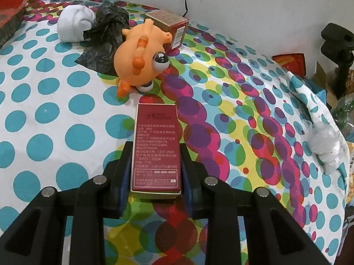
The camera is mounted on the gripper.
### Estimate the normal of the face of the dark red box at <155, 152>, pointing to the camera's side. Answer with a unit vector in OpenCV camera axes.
x=0.11, y=-0.49, z=-0.86

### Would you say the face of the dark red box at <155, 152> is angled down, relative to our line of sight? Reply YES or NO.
NO

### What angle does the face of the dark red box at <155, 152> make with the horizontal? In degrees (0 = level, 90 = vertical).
10°

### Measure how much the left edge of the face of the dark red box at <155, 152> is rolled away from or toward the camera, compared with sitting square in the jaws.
0°

